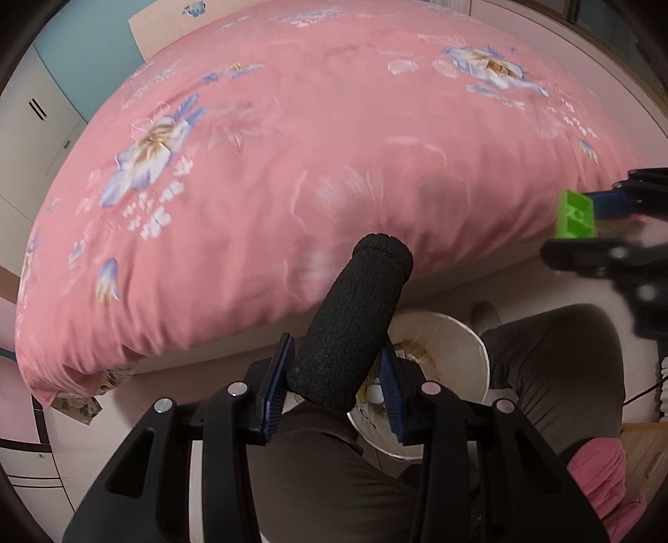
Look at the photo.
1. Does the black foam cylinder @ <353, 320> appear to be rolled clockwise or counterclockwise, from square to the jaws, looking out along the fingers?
clockwise
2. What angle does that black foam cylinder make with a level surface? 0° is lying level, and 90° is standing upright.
13°
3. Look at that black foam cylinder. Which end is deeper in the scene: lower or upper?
upper
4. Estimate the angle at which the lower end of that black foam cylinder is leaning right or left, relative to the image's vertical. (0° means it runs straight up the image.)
25° left
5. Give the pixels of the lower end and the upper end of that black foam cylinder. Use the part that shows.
<314, 402> and <390, 235>
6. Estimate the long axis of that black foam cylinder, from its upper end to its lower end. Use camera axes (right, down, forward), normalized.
(-0.41, 0.75, -0.52)
